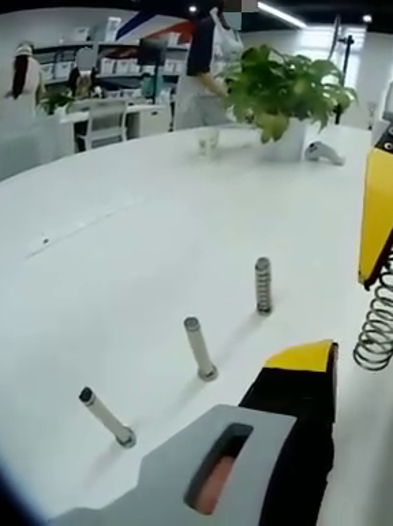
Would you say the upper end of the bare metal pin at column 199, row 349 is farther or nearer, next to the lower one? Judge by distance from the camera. Nearer.
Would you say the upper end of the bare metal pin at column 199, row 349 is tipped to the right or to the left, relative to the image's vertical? To the left.
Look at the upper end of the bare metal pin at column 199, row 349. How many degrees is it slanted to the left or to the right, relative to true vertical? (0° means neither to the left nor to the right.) To the right by 1°.
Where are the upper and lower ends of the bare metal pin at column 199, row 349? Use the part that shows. column 190, row 317 and column 210, row 380
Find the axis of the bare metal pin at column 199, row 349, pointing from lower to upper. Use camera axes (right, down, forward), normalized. [-0.11, -0.83, -0.54]
